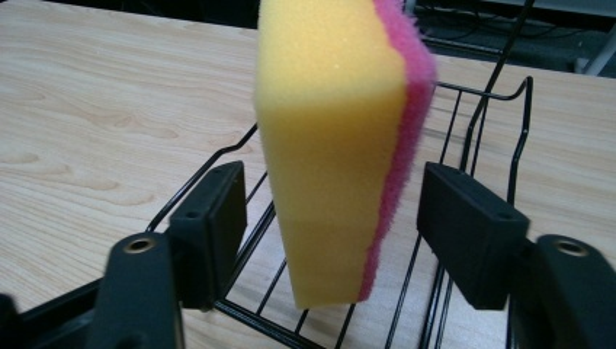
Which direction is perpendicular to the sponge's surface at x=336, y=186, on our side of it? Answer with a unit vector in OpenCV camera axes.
(0.02, 0.76, -0.65)
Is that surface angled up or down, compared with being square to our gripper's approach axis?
down
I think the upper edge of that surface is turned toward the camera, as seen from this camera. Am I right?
yes
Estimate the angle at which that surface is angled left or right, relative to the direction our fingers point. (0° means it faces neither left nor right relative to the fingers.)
1 degree right
